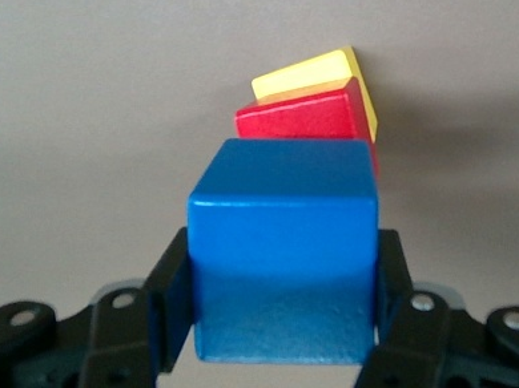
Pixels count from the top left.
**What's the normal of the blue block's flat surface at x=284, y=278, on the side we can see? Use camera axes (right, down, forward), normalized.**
[-0.16, 0.33, -0.93]

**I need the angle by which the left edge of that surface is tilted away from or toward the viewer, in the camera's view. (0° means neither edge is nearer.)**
7 degrees away

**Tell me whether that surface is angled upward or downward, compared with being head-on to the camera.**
Down

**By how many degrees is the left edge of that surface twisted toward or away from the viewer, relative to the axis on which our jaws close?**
3 degrees away

